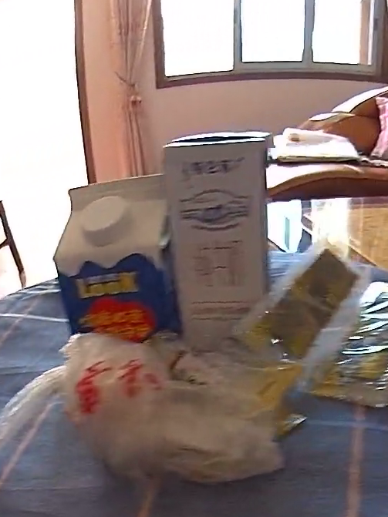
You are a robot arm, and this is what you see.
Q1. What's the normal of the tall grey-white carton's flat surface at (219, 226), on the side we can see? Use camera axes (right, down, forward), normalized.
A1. (-0.22, 0.36, -0.91)

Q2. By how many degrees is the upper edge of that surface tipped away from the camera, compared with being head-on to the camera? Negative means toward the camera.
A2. -17

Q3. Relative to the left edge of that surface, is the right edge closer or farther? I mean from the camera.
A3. Closer

